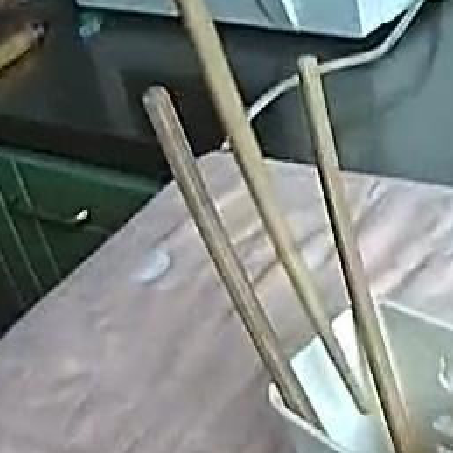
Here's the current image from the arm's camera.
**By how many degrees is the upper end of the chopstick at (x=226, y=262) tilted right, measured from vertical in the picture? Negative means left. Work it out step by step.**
Ends: upper (x=149, y=87); lower (x=313, y=434)
Result: -25

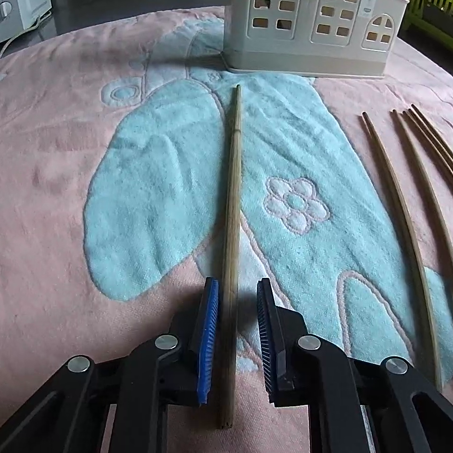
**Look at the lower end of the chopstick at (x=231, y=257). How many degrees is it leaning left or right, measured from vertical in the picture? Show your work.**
Ends: lower (x=225, y=428); upper (x=238, y=85)
Result: 2 deg left

